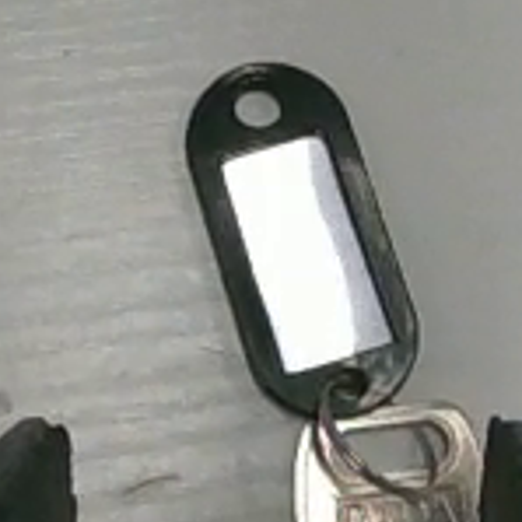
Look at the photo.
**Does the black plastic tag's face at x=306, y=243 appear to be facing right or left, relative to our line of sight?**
Right

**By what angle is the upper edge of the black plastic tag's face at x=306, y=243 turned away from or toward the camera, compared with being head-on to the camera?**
Away from the camera by 18 deg

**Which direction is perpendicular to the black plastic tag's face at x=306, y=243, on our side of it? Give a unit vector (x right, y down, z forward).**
x=0.10, y=-0.29, z=-0.95

